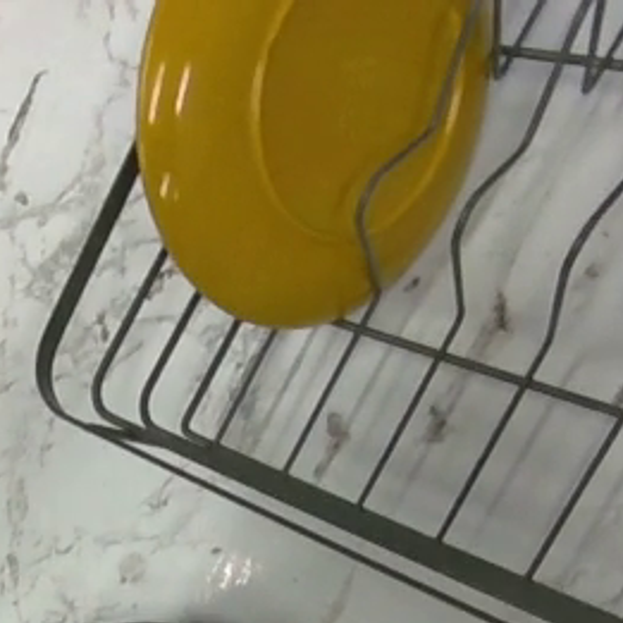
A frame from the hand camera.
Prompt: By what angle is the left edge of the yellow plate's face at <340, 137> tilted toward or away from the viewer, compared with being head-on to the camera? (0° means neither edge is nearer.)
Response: 43 degrees toward the viewer

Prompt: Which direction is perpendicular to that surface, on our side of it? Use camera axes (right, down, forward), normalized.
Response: x=0.67, y=0.18, z=-0.72

